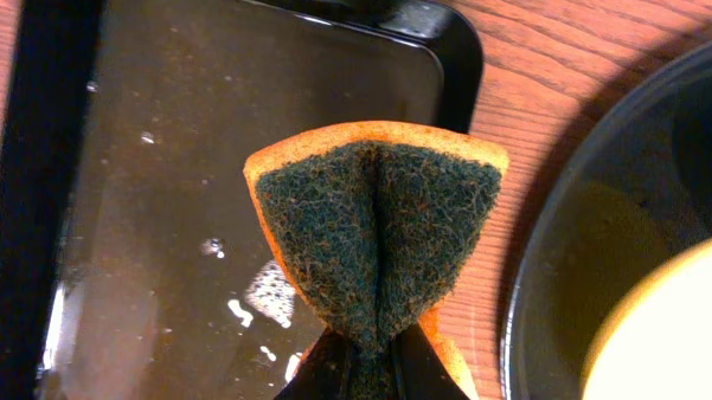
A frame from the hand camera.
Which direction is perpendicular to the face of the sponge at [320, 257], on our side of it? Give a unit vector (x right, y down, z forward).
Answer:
(0.02, 0.01, -1.00)
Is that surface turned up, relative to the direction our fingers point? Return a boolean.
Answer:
true
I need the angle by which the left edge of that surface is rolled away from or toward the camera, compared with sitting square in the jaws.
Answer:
toward by 4°
